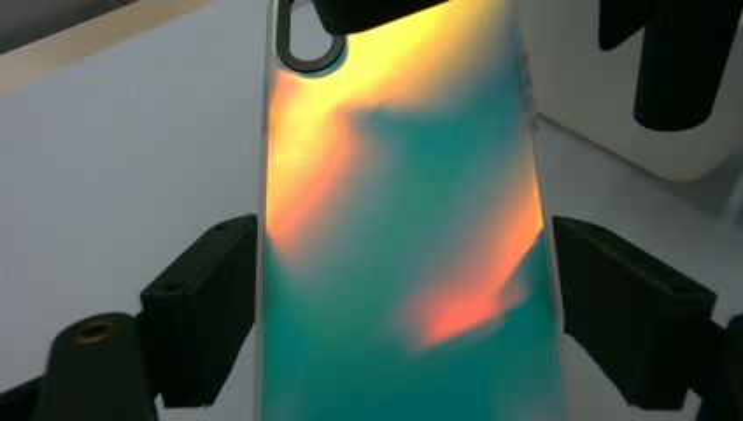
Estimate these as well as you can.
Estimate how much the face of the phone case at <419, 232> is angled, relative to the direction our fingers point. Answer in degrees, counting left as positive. 0
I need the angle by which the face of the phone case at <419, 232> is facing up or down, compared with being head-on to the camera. up by 4°
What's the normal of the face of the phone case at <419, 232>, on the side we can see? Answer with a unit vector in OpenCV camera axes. x=0.00, y=-0.13, z=-0.99
